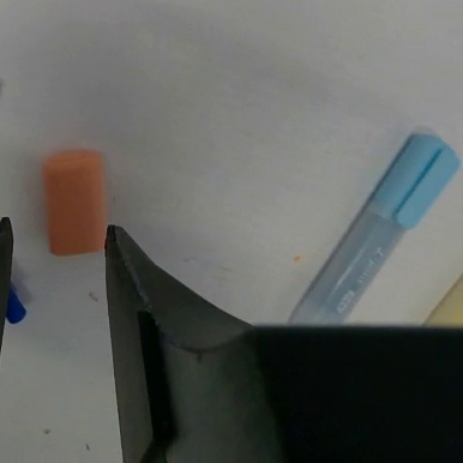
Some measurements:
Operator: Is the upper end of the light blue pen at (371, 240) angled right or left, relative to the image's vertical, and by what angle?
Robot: 35 deg right
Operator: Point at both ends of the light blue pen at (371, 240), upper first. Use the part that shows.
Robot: (442, 139) and (306, 333)
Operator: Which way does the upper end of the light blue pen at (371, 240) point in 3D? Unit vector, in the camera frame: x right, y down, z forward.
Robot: (0.52, -0.85, -0.11)
